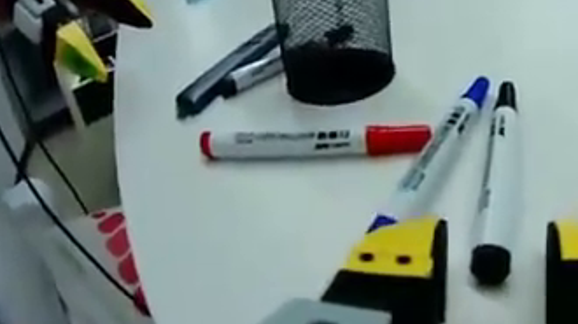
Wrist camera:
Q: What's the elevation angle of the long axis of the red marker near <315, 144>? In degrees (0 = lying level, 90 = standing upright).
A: 0°.
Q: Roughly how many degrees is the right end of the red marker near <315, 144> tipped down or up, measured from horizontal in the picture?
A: 2° up.
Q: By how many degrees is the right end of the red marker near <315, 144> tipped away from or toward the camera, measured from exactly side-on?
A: 17° toward.
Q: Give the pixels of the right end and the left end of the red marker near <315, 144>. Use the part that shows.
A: <432, 136> and <200, 145>
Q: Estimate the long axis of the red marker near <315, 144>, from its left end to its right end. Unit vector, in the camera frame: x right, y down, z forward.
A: x=0.94, y=-0.05, z=-0.34
